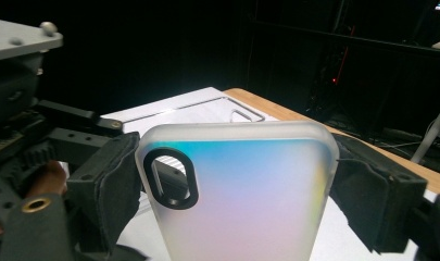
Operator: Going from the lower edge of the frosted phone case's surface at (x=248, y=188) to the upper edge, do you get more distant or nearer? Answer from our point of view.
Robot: nearer
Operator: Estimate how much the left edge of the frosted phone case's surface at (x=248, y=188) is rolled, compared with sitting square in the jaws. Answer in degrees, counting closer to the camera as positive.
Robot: -4
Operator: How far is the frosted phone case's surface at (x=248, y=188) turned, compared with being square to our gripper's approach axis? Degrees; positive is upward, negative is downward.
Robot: -11
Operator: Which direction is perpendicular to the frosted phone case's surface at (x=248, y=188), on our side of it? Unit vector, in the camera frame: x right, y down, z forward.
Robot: [-0.02, 0.48, -0.88]
